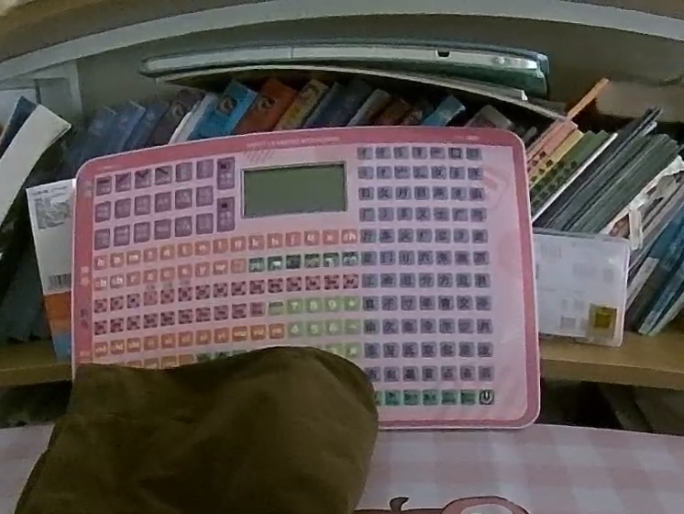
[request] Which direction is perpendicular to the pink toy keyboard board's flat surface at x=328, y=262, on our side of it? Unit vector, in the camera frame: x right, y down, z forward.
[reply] x=-0.04, y=-0.26, z=-0.96
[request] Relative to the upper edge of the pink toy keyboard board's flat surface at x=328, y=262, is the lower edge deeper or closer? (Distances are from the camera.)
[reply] Closer.
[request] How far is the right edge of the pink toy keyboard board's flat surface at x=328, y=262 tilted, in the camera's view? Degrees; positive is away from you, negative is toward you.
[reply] -4
